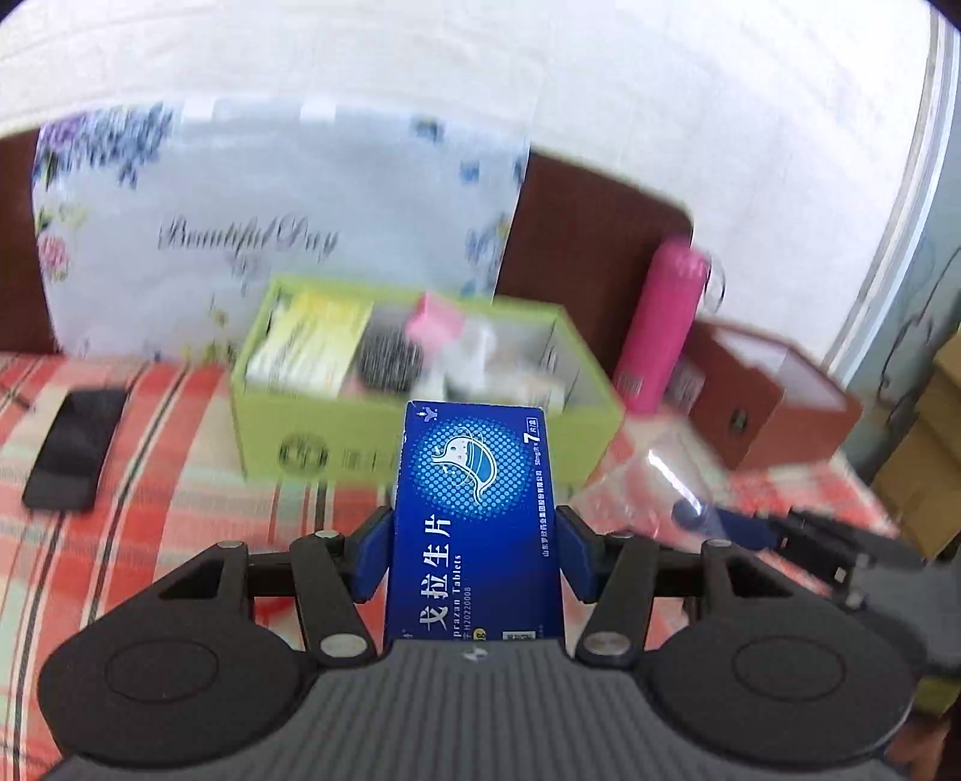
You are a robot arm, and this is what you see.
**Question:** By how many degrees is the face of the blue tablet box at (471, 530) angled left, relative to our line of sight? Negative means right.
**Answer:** -5

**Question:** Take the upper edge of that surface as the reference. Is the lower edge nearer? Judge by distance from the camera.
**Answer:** yes

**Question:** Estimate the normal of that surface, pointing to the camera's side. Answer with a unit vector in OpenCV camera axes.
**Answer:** x=0.09, y=-0.67, z=-0.74

